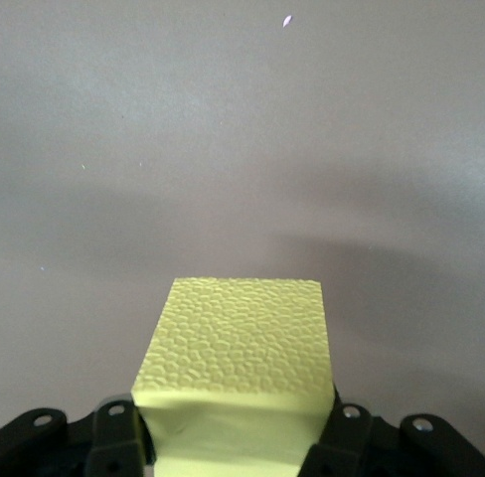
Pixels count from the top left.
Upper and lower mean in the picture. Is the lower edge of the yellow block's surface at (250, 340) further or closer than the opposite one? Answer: closer
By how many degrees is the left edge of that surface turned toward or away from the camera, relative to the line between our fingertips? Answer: 1° toward
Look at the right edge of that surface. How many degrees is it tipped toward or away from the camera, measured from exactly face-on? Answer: 2° toward
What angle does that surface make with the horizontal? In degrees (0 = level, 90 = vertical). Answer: 76°
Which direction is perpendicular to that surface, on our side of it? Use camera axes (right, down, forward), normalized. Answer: x=-0.02, y=-0.88, z=-0.47
